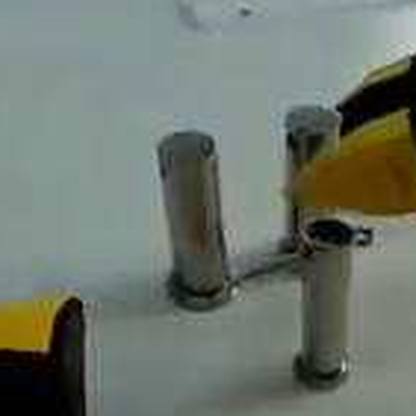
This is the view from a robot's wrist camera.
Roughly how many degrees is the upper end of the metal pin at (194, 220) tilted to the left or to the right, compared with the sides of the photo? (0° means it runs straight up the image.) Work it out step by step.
Ends: upper (187, 131); lower (203, 309)
Result: left by 5 degrees
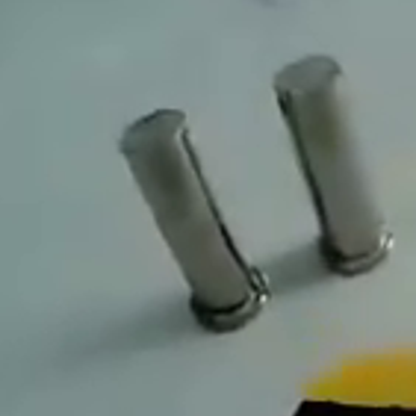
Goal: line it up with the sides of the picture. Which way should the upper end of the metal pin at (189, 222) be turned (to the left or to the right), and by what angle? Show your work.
Ends: upper (142, 117); lower (244, 323)
Result: turn it right by 26 degrees
